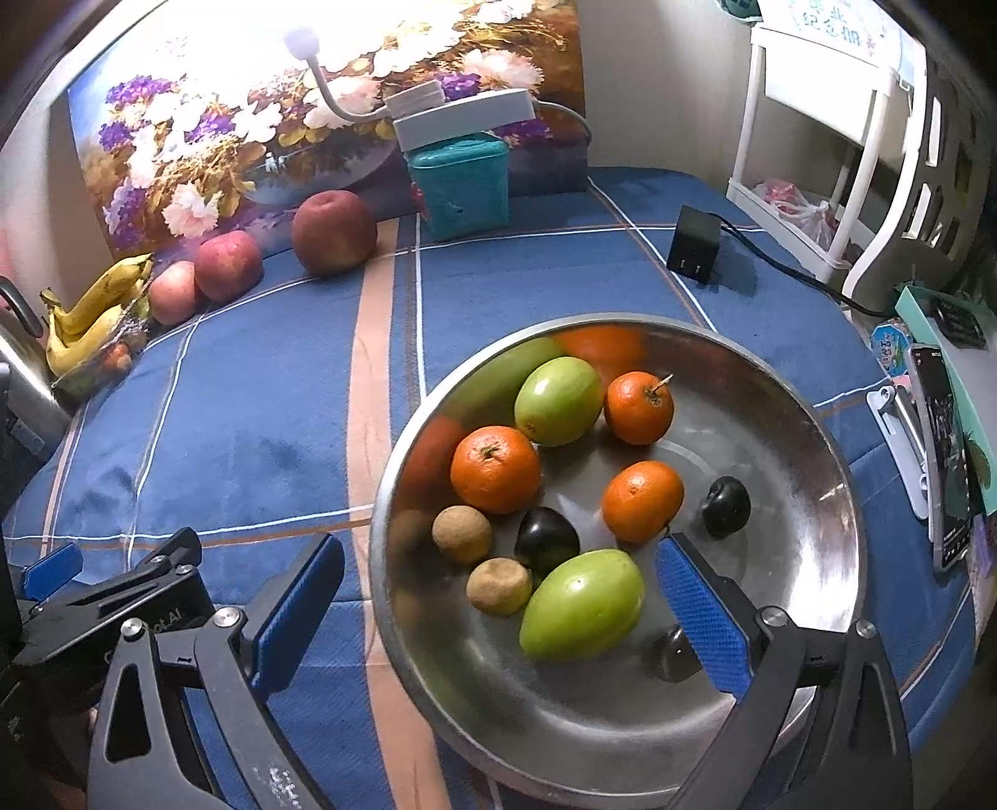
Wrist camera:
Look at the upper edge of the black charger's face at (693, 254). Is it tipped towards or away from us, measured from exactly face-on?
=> Towards.
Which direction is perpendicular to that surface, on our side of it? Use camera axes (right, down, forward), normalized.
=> [-0.42, 0.71, -0.57]
